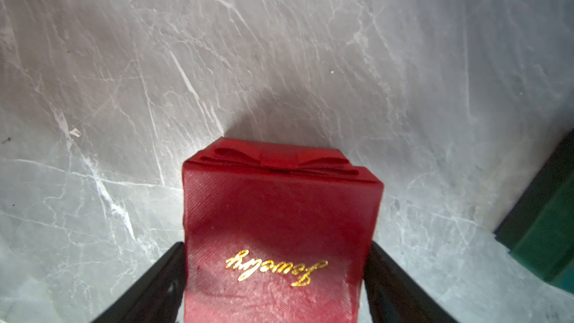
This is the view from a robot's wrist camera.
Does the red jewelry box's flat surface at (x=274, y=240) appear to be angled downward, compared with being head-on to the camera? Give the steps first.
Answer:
Normal (right, down, forward): x=0.04, y=0.30, z=-0.95
Result: yes
